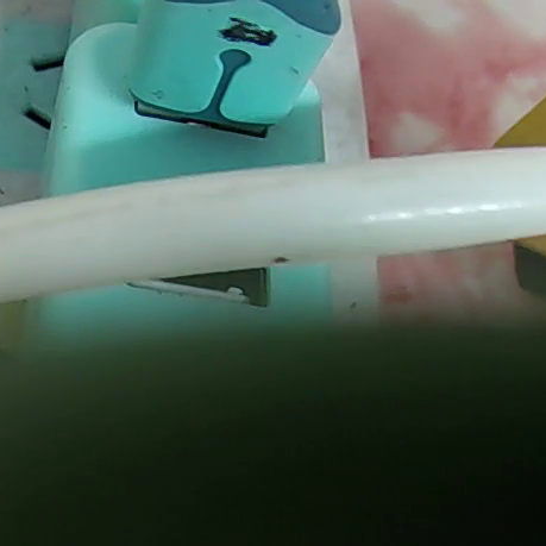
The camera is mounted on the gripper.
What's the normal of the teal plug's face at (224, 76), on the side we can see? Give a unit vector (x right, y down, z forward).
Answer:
x=0.04, y=0.76, z=-0.65
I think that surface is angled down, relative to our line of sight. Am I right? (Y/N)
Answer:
Y
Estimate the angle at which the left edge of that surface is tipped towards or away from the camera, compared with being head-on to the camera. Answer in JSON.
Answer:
{"direction": "towards", "degrees": 2}
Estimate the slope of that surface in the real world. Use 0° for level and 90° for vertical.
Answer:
75 degrees
